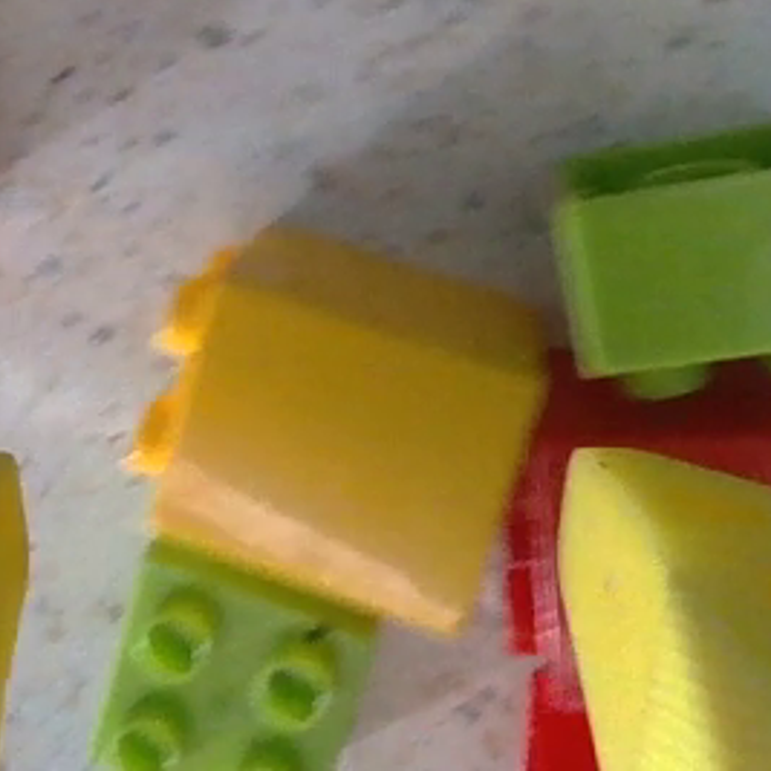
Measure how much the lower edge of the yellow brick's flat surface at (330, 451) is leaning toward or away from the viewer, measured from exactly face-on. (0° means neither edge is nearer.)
21 deg away from the viewer
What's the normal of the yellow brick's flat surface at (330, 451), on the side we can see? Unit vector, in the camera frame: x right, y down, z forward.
[-0.11, 0.31, -0.94]
